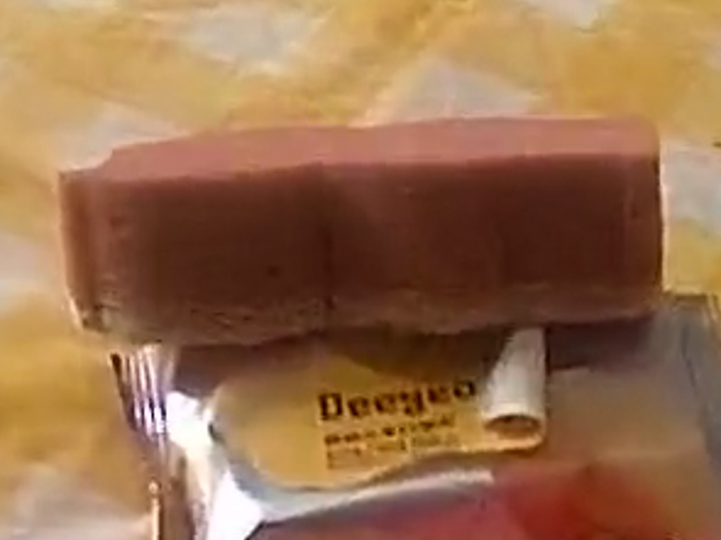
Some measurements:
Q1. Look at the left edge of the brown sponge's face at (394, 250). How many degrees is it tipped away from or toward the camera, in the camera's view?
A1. Away from the camera by 7°.

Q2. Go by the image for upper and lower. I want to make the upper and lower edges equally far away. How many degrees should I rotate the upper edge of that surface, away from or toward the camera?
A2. Turn it away from the camera by 7°.

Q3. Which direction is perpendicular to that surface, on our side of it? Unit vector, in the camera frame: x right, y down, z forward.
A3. [-0.14, 0.14, -0.98]

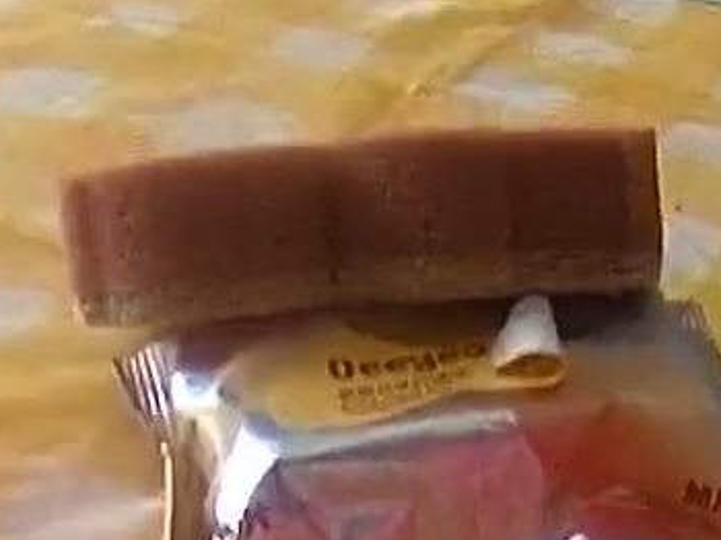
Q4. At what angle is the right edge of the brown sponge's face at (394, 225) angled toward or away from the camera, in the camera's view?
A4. Toward the camera by 3°.

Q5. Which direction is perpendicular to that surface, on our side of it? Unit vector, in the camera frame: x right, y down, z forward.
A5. [-0.08, 0.01, -1.00]

